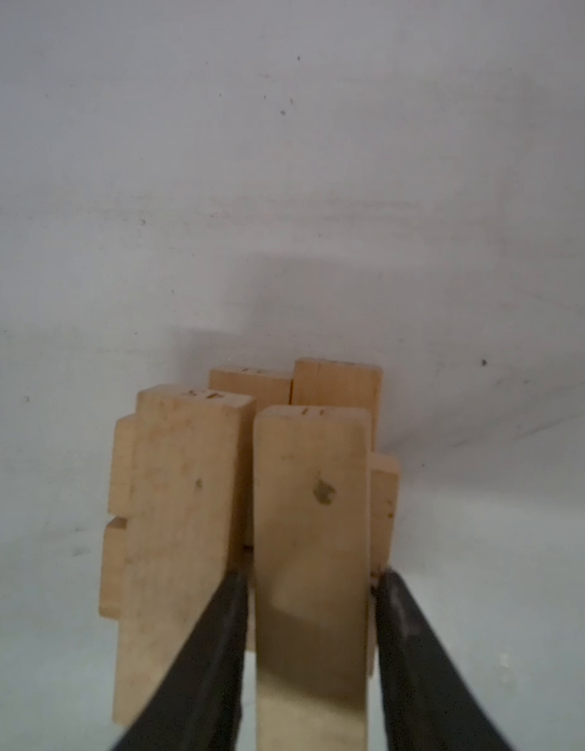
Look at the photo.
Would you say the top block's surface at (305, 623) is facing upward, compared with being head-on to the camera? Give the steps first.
Normal (right, down, forward): [-0.20, 0.12, -0.97]
Result: No
